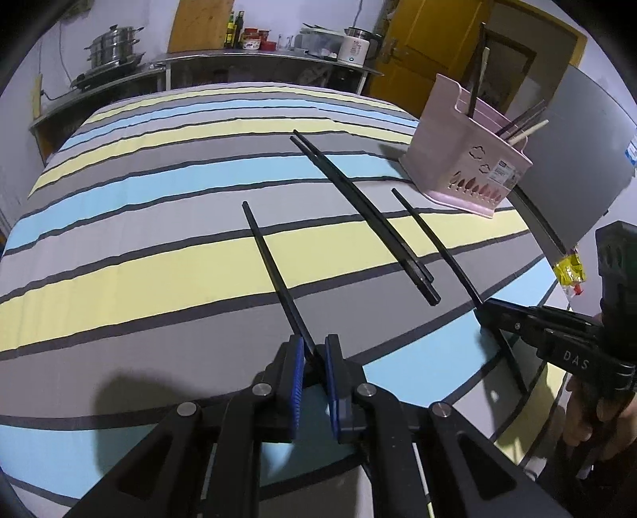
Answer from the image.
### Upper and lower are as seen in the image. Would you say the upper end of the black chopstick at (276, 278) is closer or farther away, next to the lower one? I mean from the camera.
farther away

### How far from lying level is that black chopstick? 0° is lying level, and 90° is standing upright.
0 degrees

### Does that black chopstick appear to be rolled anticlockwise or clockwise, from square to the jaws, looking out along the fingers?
anticlockwise

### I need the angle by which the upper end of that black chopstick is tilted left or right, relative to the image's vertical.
24 degrees left

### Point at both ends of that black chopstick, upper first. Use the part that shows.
(243, 201) and (312, 354)

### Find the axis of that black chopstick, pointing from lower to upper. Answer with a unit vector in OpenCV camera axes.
(-0.44, -0.77, 0.46)

